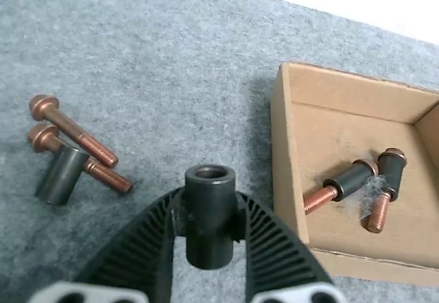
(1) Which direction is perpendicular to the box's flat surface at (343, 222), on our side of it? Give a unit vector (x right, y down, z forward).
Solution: x=0.19, y=-0.58, z=-0.79
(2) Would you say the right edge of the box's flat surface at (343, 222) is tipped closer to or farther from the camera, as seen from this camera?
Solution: farther from the camera
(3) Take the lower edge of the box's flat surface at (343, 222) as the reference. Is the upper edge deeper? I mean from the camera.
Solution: yes
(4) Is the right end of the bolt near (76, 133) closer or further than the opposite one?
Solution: closer
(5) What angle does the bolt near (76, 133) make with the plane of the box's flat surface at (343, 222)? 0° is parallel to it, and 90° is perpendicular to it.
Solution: 3 degrees
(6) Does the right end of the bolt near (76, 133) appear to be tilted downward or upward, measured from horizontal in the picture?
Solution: downward
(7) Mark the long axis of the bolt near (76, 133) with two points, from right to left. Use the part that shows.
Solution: (115, 164) and (32, 98)
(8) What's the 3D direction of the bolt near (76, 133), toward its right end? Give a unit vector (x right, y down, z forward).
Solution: x=0.79, y=0.58, z=-0.17
